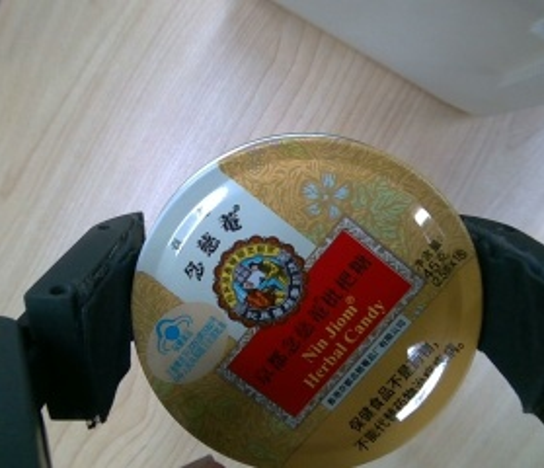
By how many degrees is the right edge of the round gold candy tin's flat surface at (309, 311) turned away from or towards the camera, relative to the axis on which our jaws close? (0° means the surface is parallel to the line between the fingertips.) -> 0 degrees
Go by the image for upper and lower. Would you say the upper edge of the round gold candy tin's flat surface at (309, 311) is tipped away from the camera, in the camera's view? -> No
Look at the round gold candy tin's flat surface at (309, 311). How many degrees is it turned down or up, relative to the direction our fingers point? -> Up by 12 degrees
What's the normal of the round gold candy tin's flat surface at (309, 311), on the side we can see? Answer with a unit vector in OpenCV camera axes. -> (0.04, 0.12, -0.99)
